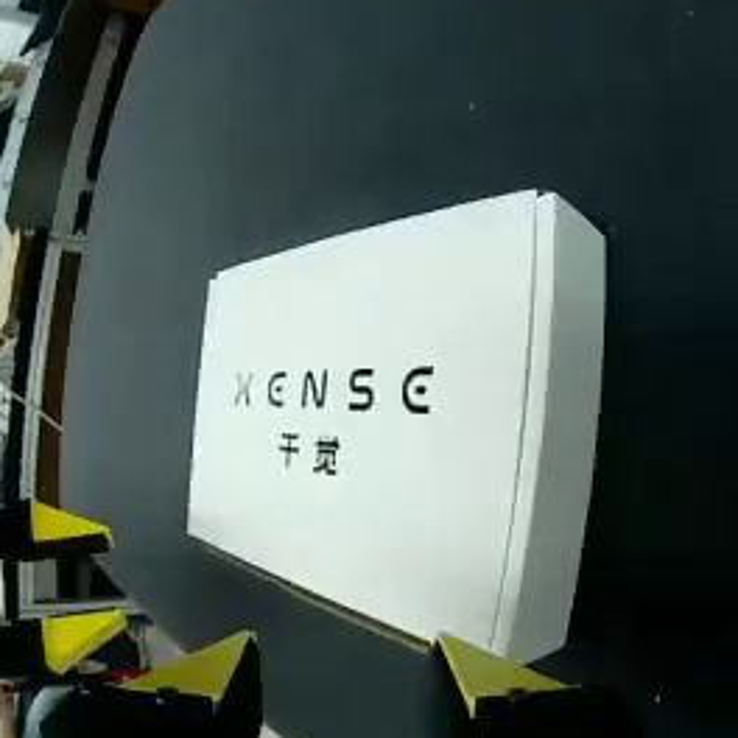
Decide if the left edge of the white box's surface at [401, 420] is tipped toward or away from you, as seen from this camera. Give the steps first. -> Normal (right, down, forward): [-0.72, -0.14, -0.68]
Result: away
